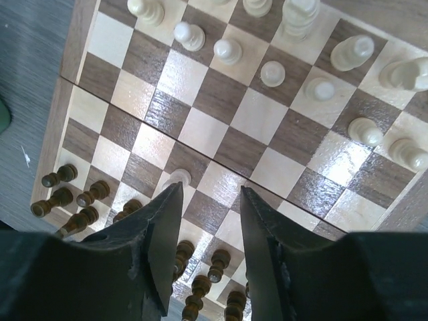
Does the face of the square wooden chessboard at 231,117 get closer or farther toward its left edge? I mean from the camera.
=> farther
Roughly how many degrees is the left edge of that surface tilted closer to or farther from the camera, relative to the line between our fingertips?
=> farther by 14 degrees
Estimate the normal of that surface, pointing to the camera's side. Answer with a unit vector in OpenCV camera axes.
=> x=-0.24, y=0.27, z=-0.93
